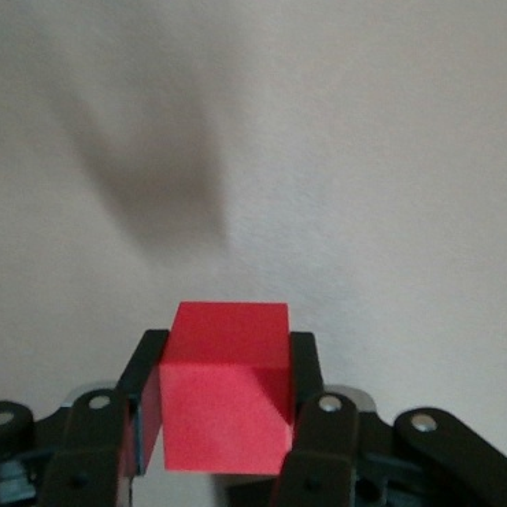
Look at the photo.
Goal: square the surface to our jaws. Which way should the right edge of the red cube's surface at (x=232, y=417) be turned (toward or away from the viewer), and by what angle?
turn it 3 degrees away from the viewer

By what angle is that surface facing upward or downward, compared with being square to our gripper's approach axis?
4 degrees downward

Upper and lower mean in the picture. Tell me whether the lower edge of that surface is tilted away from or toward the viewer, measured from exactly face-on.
away from the viewer

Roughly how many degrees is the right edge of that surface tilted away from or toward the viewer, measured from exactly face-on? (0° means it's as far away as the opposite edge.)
7 degrees toward the viewer

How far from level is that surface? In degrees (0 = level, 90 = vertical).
15 degrees

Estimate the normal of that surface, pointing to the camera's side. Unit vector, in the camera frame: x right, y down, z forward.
[-0.07, 0.29, -0.95]

